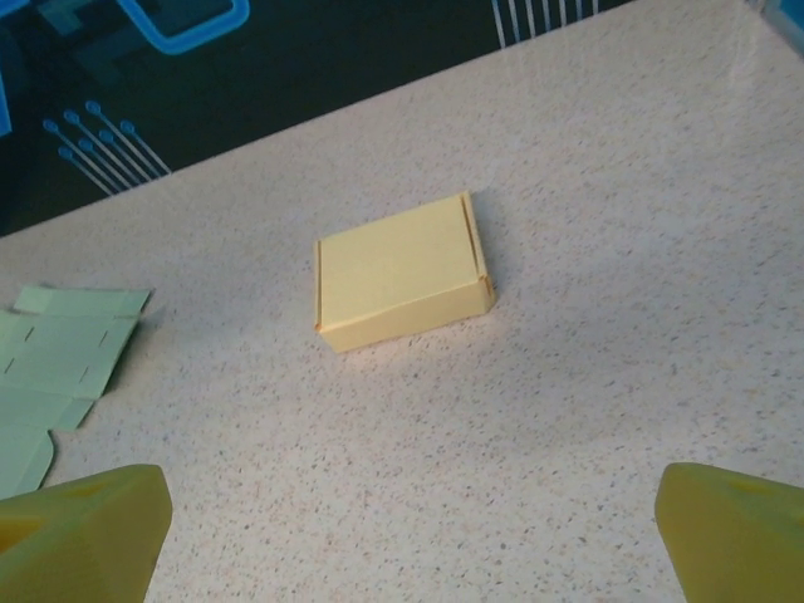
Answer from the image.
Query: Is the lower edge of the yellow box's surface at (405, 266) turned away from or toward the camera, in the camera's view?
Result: toward
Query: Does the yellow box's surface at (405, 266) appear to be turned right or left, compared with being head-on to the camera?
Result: left
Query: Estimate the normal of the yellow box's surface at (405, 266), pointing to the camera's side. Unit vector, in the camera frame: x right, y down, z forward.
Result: x=-0.35, y=-0.50, z=-0.79
